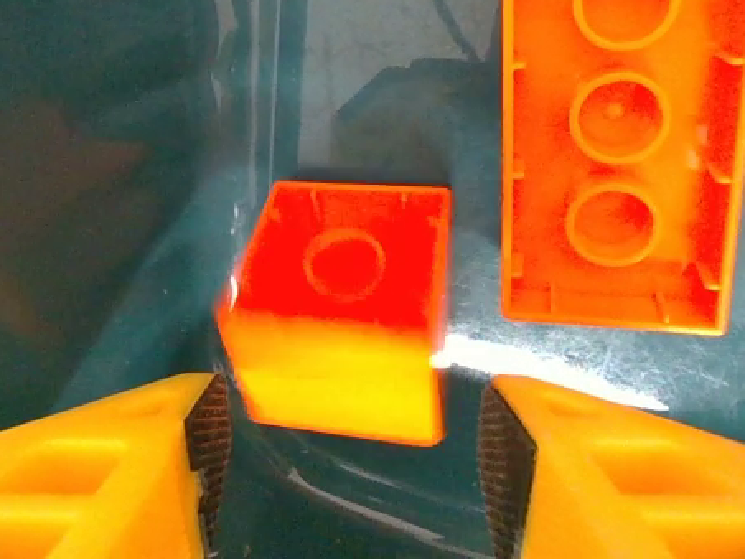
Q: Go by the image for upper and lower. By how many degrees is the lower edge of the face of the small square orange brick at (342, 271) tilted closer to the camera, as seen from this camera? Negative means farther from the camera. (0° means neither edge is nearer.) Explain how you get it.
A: Normal (right, down, forward): [-0.09, -0.44, -0.89]
Result: 27
